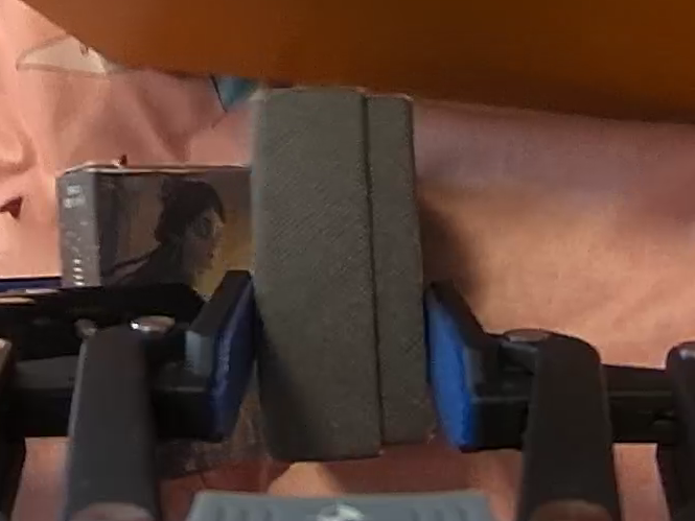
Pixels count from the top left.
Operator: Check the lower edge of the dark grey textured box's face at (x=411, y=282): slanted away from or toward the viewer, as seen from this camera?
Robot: toward
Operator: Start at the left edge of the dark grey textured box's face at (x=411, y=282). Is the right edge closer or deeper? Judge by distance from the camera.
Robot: deeper
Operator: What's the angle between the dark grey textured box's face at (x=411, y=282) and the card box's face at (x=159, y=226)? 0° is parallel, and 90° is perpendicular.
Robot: 31°
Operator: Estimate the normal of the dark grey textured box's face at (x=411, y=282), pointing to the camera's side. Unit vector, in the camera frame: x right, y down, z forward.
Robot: [0.14, -0.21, -0.97]
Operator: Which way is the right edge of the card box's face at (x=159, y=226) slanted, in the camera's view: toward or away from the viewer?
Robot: away
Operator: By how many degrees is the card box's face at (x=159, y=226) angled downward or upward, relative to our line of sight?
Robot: down by 5°
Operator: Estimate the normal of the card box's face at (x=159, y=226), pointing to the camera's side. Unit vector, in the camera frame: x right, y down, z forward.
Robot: [0.56, 0.10, -0.82]
